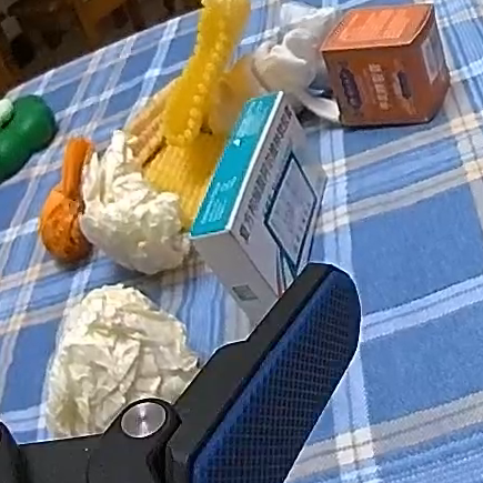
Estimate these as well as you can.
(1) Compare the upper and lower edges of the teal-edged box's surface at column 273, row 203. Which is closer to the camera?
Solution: the lower edge
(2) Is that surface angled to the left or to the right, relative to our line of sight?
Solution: to the right
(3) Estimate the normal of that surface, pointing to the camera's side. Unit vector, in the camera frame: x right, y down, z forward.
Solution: x=0.84, y=-0.15, z=-0.52
